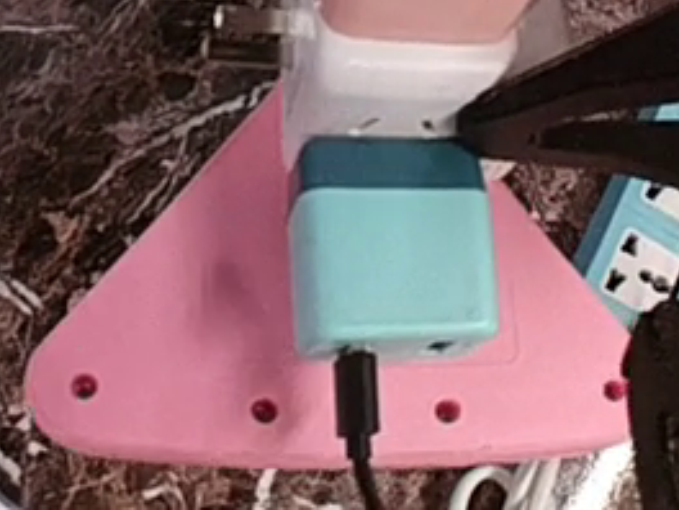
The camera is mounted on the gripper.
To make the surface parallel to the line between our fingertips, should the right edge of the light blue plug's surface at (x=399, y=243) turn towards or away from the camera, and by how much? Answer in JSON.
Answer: {"turn": "towards", "degrees": 8}
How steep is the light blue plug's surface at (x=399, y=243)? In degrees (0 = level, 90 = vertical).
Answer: 2 degrees.
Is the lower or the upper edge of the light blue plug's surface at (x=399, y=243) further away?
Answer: Upper.
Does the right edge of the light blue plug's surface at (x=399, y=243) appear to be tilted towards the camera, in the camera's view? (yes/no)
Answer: No.
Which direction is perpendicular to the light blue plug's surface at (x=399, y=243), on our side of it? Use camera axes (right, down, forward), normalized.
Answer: x=0.15, y=-0.30, z=-0.94
